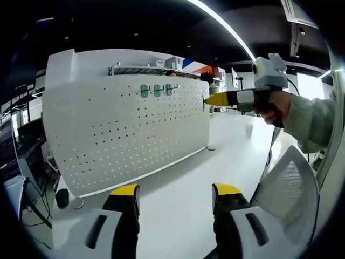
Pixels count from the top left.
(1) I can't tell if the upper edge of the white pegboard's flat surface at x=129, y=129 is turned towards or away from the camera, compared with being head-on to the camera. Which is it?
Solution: Towards the camera.
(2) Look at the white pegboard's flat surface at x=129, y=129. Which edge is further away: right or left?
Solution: The right edge.
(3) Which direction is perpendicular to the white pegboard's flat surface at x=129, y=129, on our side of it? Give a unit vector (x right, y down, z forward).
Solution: x=0.62, y=0.18, z=-0.77
